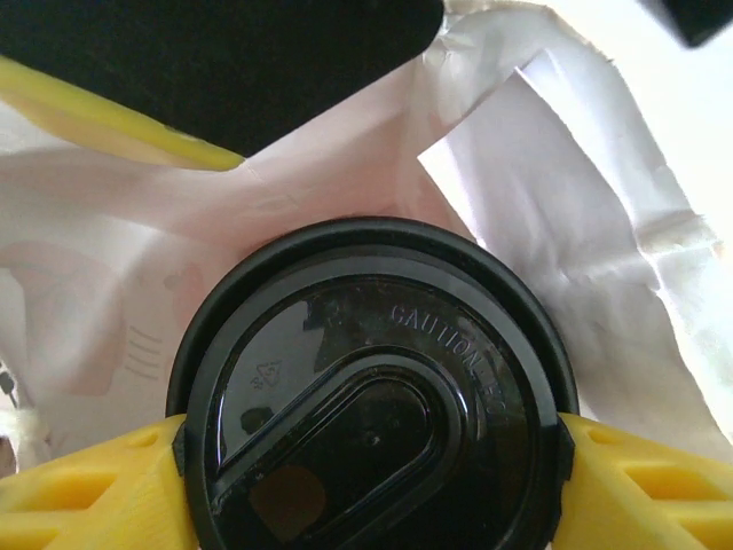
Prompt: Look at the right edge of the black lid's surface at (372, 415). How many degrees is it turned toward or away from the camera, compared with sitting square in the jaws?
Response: away by 1°

